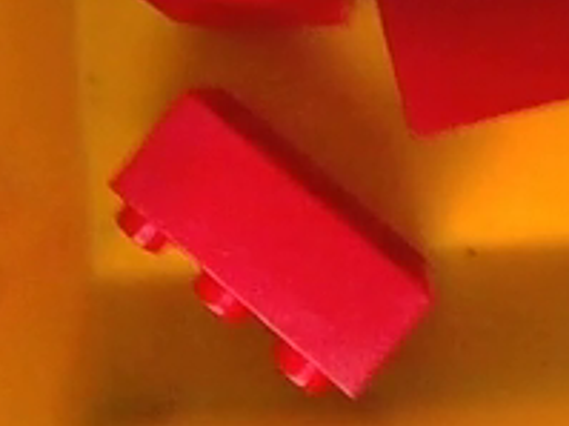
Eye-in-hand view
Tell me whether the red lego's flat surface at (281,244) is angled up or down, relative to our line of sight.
down
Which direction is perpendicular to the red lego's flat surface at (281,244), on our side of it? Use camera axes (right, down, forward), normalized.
[-0.11, 0.12, -0.99]
